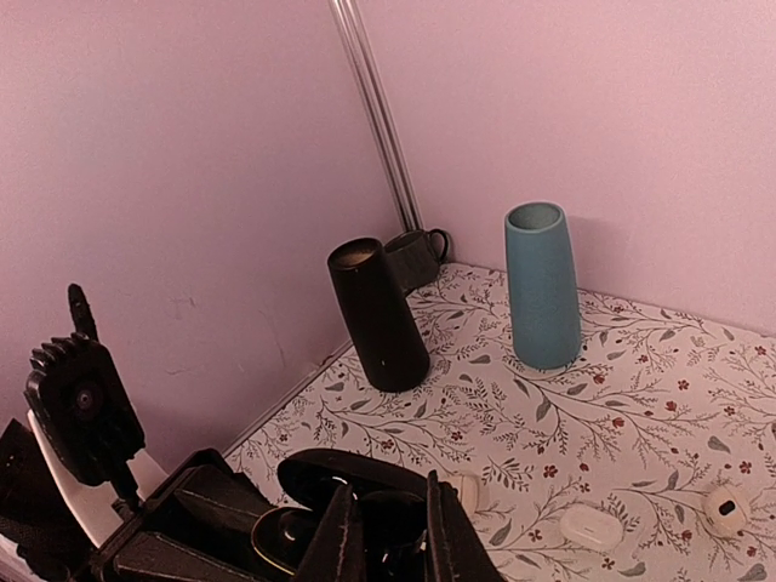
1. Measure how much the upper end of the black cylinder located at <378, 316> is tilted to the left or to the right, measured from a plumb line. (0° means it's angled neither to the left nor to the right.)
1 degree to the left.
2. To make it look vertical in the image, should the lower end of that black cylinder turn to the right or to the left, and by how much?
Turn it 22 degrees to the left.
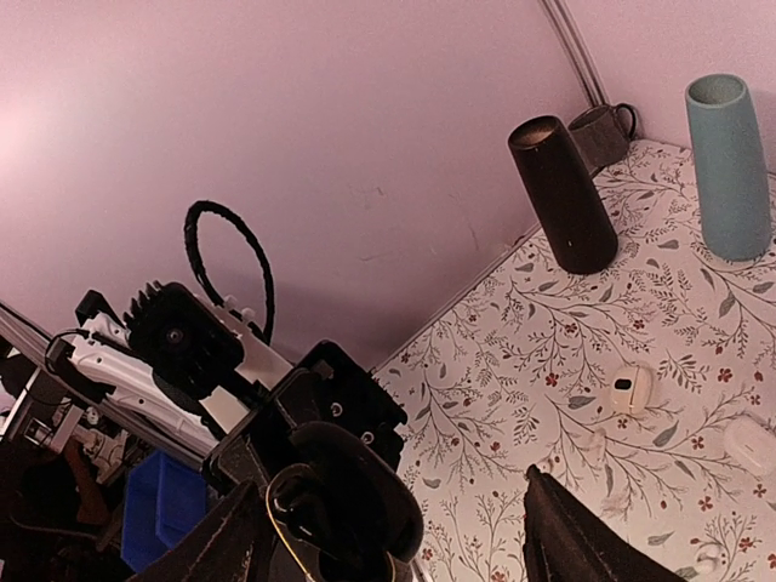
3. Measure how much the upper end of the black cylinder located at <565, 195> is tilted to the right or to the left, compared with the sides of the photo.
22 degrees to the left.
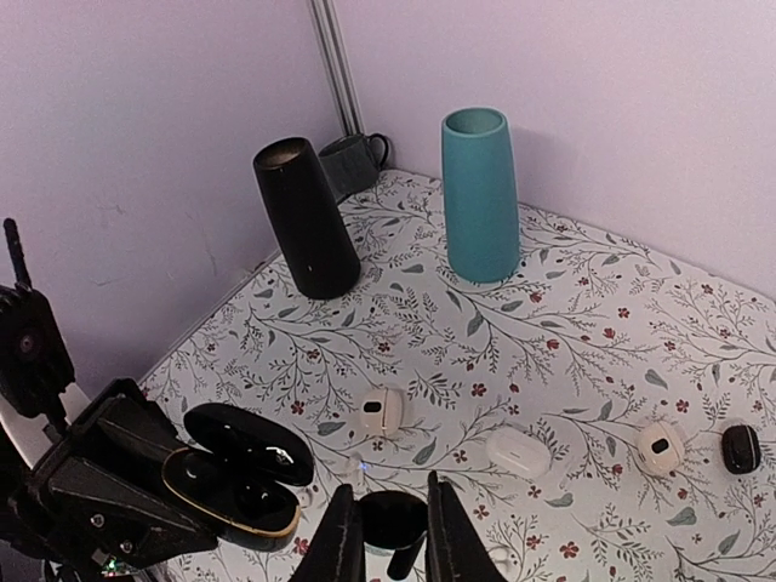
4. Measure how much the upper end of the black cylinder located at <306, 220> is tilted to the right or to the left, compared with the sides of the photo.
23 degrees to the left.
